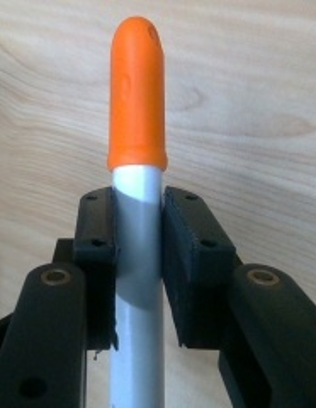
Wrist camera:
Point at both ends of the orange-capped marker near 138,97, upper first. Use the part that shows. 138,17 and 139,169
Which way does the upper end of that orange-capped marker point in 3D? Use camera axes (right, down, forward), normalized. [-0.01, -0.99, 0.11]
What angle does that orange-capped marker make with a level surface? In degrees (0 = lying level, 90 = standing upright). 5 degrees
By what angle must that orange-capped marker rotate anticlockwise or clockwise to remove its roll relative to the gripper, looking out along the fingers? 0 degrees
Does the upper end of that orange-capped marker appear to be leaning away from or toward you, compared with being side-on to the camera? away
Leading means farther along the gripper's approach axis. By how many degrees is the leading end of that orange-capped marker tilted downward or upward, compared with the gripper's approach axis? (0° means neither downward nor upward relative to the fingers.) up by 66 degrees
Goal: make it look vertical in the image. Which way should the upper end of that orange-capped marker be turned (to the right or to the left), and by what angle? 0 degrees
